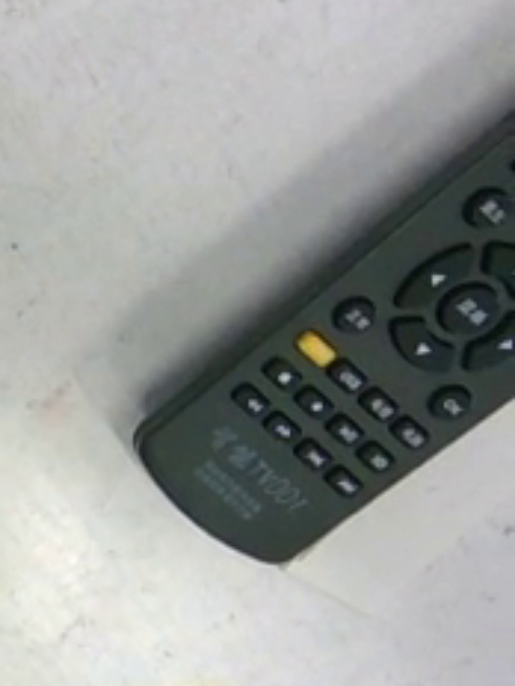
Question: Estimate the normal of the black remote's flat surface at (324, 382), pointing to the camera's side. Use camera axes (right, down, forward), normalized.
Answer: x=0.29, y=0.33, z=-0.90

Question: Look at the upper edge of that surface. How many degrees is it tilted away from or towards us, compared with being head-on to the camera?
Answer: 22 degrees towards us

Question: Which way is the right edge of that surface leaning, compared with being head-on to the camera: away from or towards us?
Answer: Away from us

